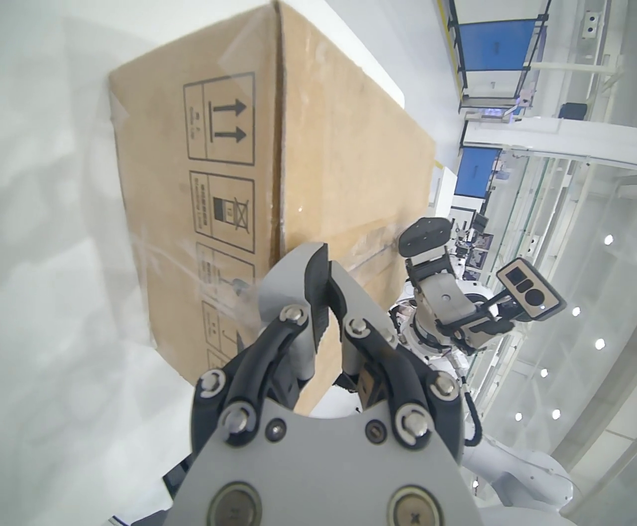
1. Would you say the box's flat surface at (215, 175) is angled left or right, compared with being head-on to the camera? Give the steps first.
Normal (right, down, forward): [-0.55, 0.27, -0.79]
Result: Left.
